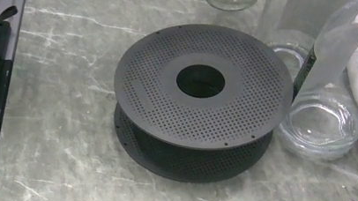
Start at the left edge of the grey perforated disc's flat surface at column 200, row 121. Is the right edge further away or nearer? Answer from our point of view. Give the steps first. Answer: Normal (right, down, forward): [0.11, -0.70, -0.71]
Result: Further away.
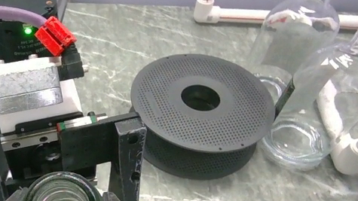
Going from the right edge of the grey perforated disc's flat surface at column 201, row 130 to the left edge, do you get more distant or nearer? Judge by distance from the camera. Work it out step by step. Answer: Normal (right, down, forward): [0.19, -0.72, -0.66]
Result: Nearer.
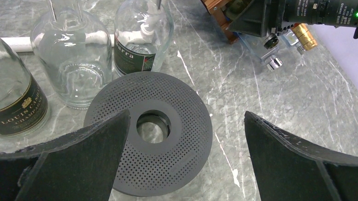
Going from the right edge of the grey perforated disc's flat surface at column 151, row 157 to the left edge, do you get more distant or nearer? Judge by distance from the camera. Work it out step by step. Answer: Normal (right, down, forward): [0.28, -0.41, -0.87]
Result: Nearer.
